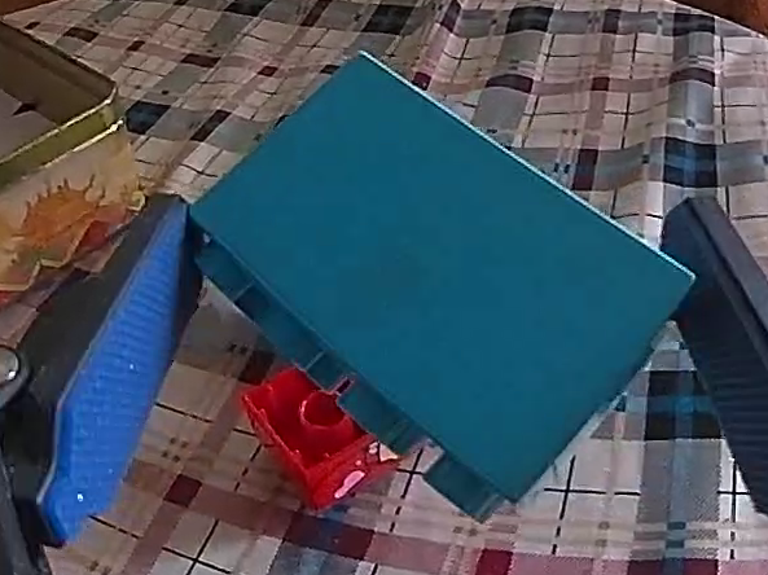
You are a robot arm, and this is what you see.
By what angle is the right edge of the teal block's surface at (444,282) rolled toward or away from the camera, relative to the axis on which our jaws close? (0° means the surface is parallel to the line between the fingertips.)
7 degrees toward the camera
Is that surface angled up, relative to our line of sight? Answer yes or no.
yes
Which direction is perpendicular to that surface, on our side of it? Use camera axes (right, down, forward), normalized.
(-0.16, -0.33, -0.93)
